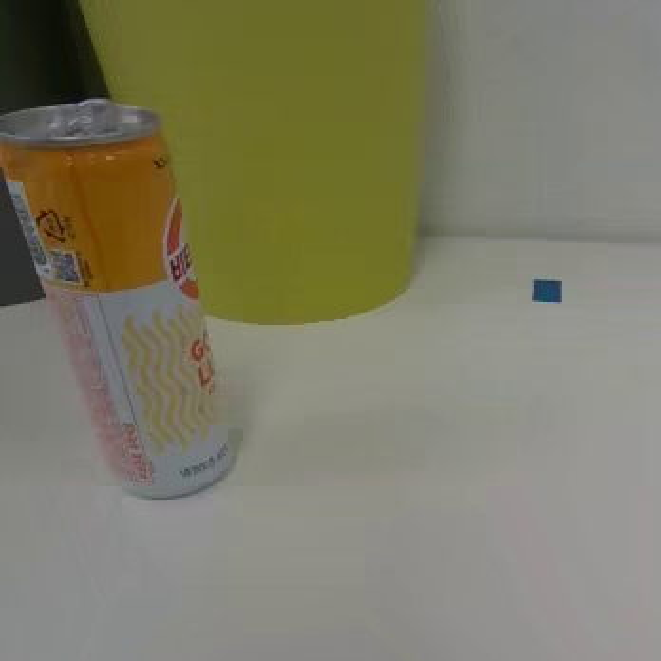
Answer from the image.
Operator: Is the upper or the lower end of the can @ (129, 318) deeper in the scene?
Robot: Lower
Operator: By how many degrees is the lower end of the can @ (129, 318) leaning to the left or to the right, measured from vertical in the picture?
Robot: Right by 16°
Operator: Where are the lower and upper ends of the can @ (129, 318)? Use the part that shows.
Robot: (181, 495) and (66, 100)
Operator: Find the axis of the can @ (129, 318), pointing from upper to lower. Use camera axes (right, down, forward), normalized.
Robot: [0.08, 0.92, 0.39]
